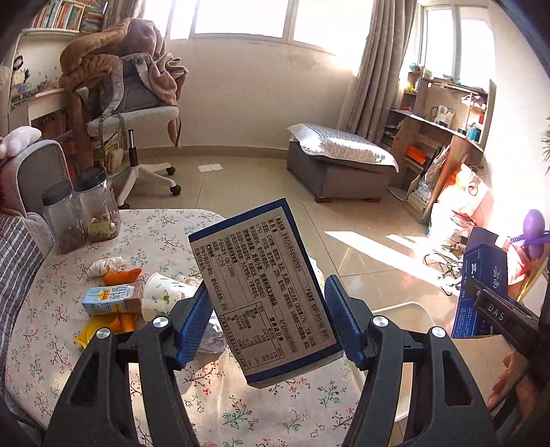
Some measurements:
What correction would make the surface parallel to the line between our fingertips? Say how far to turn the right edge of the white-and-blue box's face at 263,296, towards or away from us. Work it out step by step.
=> Normal (right, down, forward): [0.01, -0.25, -0.97]
Line between the fingertips: [1.00, 0.01, 0.03]
Result: turn it away from us by 1°
